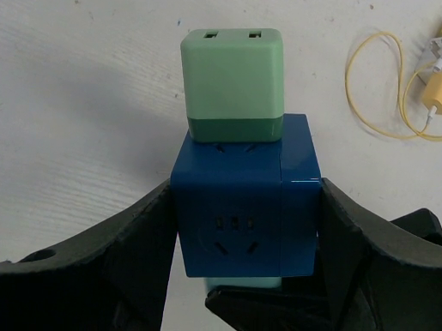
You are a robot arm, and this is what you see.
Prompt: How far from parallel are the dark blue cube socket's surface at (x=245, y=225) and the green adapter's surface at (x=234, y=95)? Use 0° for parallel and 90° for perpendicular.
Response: 1 deg

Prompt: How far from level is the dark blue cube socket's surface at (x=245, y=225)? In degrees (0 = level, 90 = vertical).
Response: 33 deg

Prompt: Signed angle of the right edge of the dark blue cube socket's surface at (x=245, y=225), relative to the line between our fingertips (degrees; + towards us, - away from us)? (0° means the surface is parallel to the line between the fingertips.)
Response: -2

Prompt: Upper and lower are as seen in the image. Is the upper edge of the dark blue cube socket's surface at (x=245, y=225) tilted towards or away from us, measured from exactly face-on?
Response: towards us

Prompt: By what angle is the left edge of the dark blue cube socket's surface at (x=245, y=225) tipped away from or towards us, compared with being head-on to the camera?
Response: 0 deg

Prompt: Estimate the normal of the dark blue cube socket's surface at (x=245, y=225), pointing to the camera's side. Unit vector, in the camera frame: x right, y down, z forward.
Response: [-0.07, 0.49, -0.87]

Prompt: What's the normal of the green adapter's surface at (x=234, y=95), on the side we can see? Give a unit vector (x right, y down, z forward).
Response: [-0.06, 0.48, -0.87]

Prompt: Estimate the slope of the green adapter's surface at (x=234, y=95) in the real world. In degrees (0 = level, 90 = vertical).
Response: 32 deg

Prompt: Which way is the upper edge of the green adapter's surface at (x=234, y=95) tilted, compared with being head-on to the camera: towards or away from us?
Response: towards us

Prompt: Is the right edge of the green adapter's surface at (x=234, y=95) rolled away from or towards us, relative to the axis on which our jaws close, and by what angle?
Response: away from us by 3 deg

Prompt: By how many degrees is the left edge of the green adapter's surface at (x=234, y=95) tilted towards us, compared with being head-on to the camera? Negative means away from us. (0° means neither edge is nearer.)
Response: -2

